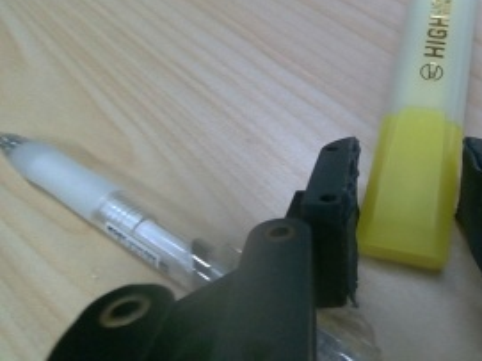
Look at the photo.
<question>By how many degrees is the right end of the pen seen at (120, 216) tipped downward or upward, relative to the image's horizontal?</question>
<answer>34° down.</answer>
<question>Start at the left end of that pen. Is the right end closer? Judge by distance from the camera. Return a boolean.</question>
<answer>True</answer>
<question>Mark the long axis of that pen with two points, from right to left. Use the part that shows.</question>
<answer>(217, 283) and (0, 135)</answer>
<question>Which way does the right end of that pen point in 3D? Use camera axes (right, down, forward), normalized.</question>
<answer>[0.72, 0.43, -0.55]</answer>
